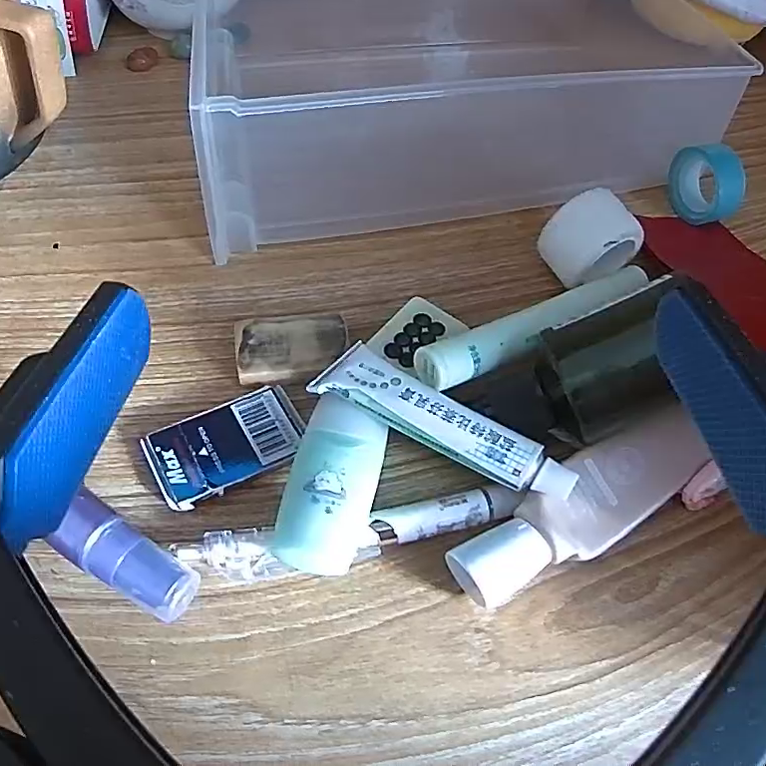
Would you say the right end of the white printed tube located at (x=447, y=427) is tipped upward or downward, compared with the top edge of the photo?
downward
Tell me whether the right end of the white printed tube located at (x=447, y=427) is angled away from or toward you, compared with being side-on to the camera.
toward me
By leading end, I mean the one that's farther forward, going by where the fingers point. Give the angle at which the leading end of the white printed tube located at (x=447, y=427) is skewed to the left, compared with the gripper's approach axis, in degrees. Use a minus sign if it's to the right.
56
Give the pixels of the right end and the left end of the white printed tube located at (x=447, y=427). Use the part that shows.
(x=571, y=490) and (x=327, y=355)
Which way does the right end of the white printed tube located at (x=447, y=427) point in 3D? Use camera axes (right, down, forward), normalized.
[0.80, 0.50, -0.33]
